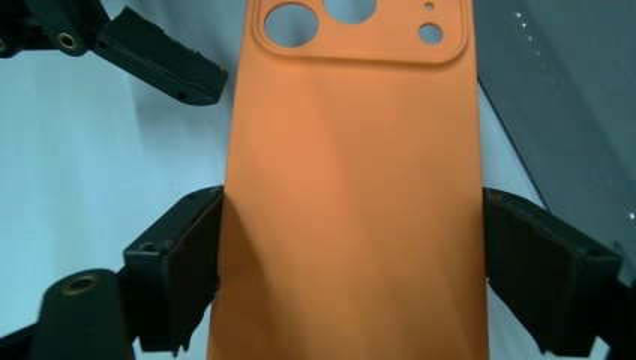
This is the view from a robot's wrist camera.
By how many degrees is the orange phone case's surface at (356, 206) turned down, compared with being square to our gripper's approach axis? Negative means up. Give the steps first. Normal (right, down, forward): x=-0.02, y=-0.17, z=-0.99
Fingers: x=-0.01, y=-0.31, z=0.95
Result: -28
